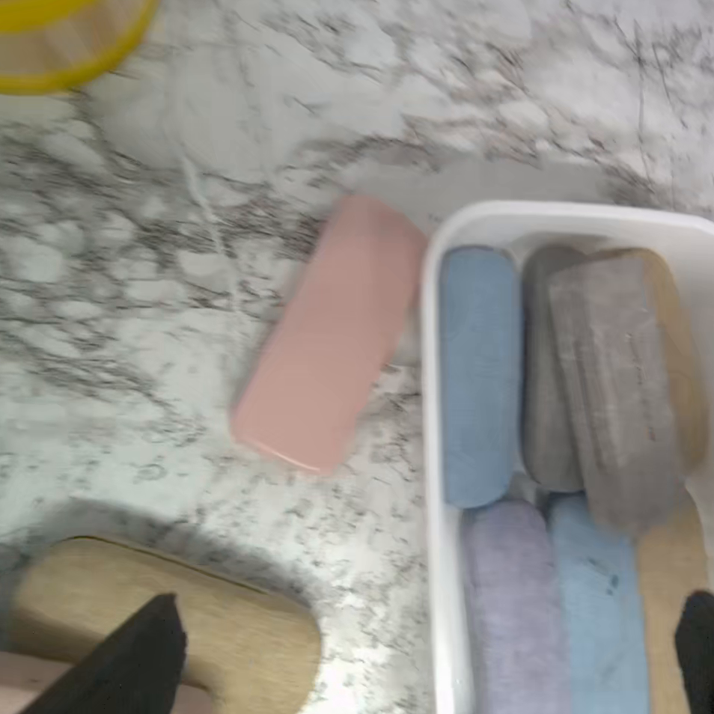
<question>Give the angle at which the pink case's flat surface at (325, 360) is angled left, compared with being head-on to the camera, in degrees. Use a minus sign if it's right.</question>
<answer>-8</answer>
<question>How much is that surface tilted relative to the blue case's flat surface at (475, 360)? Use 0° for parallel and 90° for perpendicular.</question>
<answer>2 deg</answer>
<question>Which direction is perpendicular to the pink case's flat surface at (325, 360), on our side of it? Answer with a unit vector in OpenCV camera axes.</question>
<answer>x=0.21, y=0.01, z=-0.98</answer>
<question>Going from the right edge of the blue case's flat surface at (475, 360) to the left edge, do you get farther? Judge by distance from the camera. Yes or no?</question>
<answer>no</answer>
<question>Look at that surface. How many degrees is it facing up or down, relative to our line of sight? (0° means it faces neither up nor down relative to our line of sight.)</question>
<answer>down by 2 deg</answer>
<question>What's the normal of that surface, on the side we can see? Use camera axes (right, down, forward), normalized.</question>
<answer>x=0.23, y=0.03, z=-0.97</answer>
